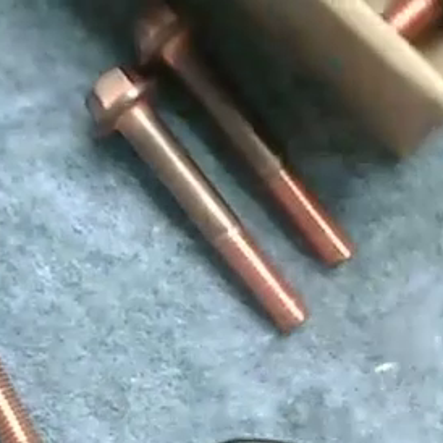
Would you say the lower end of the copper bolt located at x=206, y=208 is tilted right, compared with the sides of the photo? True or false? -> true
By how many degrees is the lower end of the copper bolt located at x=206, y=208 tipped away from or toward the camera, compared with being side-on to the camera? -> 4° toward the camera
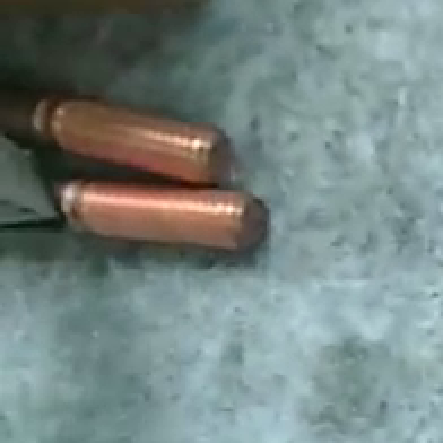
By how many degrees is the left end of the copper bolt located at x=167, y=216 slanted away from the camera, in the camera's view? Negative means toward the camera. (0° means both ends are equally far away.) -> 37
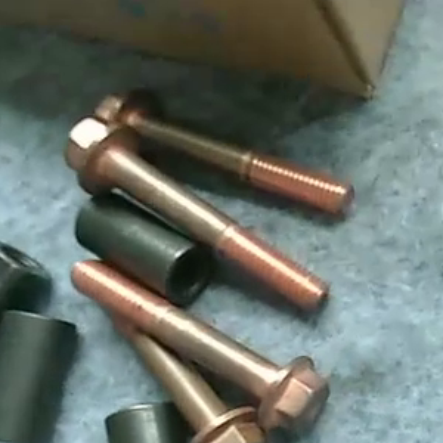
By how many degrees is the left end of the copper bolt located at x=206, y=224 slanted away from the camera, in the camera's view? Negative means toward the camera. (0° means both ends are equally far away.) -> 23
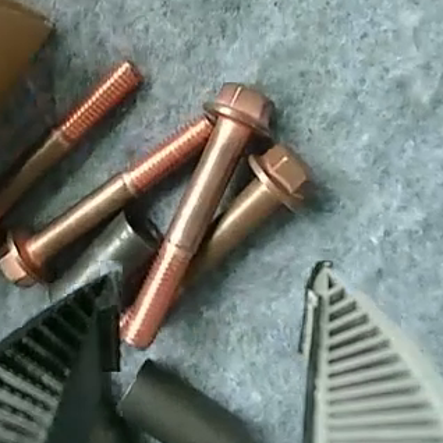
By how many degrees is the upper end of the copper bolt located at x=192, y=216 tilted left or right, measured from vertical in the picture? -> 24° right
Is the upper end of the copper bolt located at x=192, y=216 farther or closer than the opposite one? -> closer
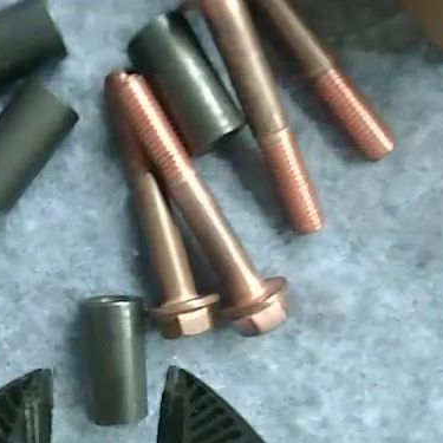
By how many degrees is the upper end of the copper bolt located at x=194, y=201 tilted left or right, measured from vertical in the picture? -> 30° left
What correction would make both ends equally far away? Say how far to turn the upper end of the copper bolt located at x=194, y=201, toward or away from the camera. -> turn it 3° away from the camera
